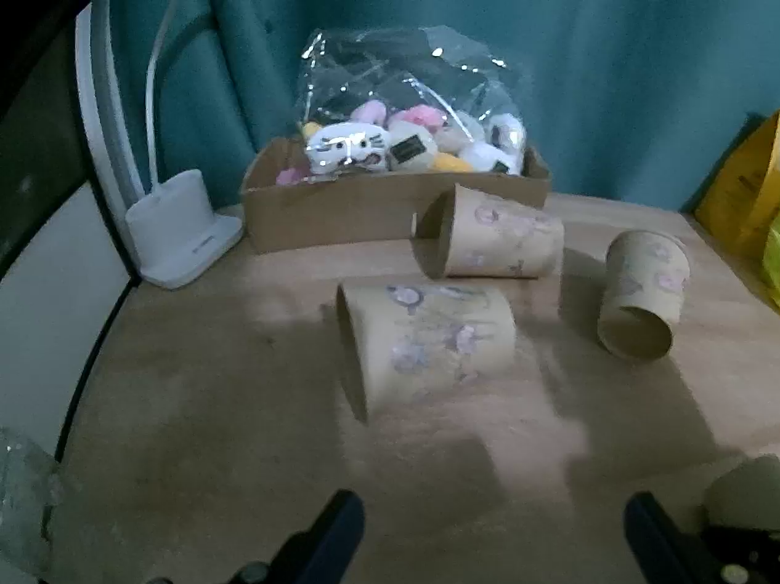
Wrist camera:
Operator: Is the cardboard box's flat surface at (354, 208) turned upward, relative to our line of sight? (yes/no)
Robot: no
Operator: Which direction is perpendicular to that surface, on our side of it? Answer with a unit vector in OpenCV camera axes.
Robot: x=0.03, y=0.74, z=-0.67
